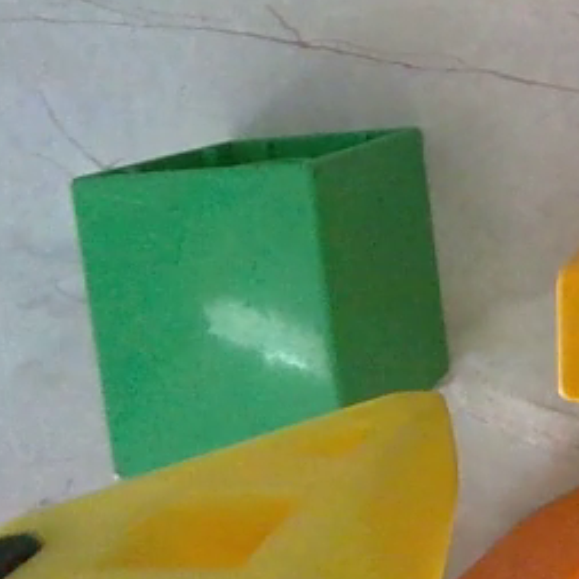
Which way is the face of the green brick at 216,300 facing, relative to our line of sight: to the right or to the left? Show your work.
Normal (right, down, forward): x=-0.50, y=0.27, z=-0.82
Result: left
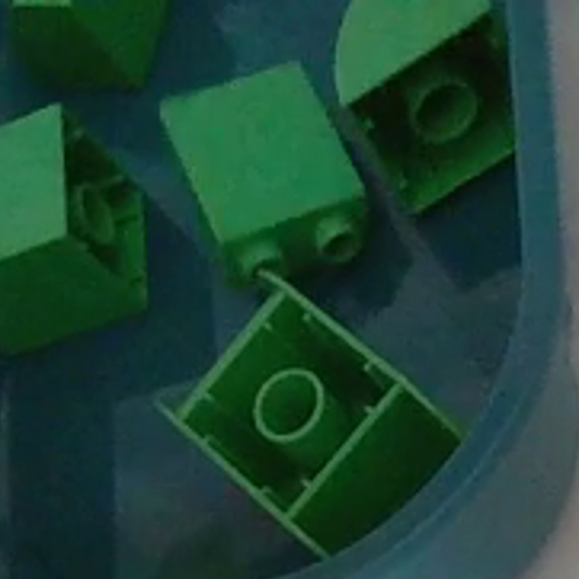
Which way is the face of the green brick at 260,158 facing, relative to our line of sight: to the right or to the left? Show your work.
Normal (right, down, forward): x=-0.35, y=-0.49, z=-0.80
Result: left
